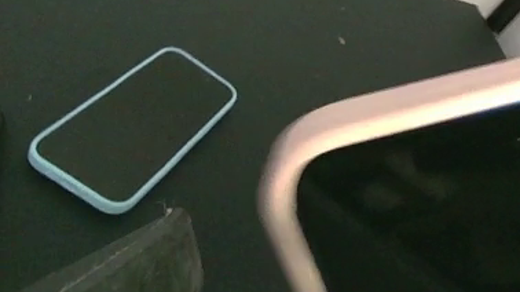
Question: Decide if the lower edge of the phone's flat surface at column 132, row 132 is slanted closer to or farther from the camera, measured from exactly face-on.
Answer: closer

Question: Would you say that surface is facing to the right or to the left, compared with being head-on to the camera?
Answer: right

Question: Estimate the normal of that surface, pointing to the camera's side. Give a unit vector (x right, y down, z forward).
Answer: [0.39, -0.53, -0.75]

